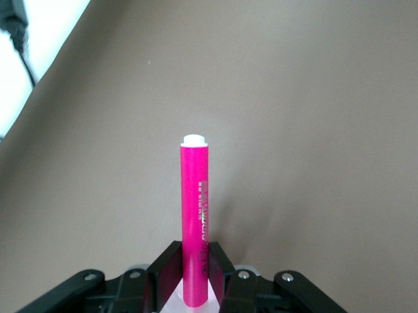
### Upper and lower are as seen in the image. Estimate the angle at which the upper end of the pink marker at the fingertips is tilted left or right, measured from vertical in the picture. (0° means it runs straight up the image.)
1° right

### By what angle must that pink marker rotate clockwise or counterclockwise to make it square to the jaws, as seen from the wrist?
Turn it 2° counterclockwise

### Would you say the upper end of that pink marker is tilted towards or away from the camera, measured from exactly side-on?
Towards the camera

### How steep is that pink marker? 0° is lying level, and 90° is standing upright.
15°

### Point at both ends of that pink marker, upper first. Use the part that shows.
(195, 134) and (193, 306)

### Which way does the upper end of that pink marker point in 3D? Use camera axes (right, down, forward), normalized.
x=0.02, y=-0.99, z=-0.11

